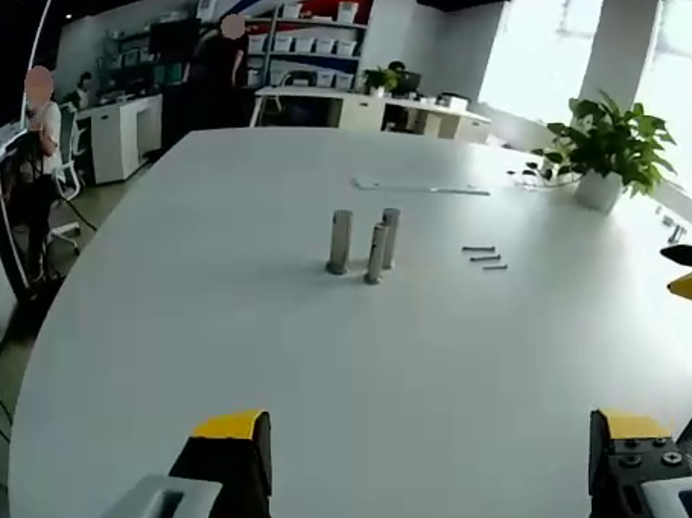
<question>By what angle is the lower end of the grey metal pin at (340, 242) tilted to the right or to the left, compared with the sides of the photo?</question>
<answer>6 degrees left</answer>
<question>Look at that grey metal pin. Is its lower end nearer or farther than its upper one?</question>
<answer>Farther</answer>
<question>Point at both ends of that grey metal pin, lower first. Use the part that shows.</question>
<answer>(337, 274) and (343, 210)</answer>
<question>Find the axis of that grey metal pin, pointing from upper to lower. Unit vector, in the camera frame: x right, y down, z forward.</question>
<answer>x=-0.09, y=0.86, z=0.51</answer>
